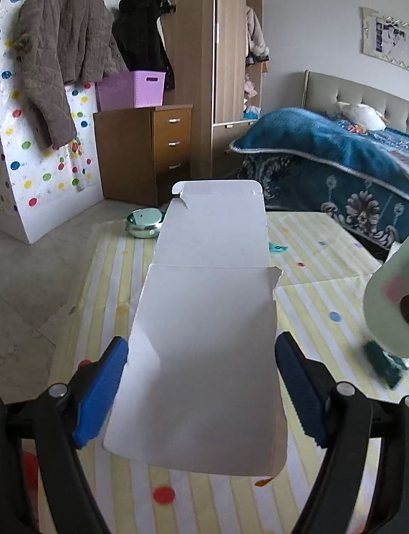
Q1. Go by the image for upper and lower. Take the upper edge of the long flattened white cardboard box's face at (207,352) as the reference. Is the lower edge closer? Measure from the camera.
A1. yes

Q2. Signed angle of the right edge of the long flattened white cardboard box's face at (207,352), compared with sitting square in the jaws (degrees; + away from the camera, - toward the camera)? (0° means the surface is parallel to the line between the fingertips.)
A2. -8

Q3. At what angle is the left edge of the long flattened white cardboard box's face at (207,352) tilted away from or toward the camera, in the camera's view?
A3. away from the camera by 6 degrees

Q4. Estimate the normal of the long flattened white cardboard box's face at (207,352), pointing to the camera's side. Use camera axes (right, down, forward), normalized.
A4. [-0.11, -0.65, -0.75]

